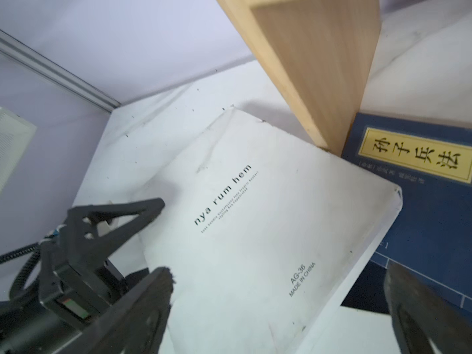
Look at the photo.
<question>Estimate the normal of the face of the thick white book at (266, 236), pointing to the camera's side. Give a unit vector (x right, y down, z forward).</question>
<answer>x=-0.51, y=-0.53, z=-0.68</answer>
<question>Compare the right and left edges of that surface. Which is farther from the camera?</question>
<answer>the left edge</answer>
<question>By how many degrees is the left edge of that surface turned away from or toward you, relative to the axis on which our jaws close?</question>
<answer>23° away from me</answer>
